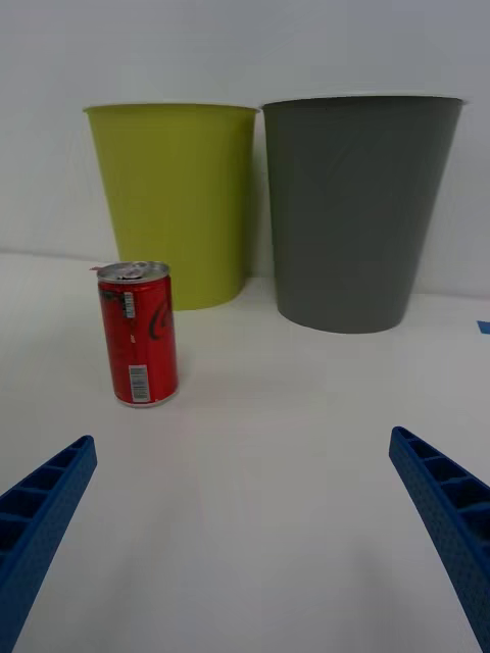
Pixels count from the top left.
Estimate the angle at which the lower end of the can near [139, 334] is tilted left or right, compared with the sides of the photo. 6° right
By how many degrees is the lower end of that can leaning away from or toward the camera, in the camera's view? 26° away from the camera
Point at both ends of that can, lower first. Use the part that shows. [146, 406] and [132, 261]
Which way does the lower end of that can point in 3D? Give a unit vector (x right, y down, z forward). x=-0.02, y=0.91, z=0.41
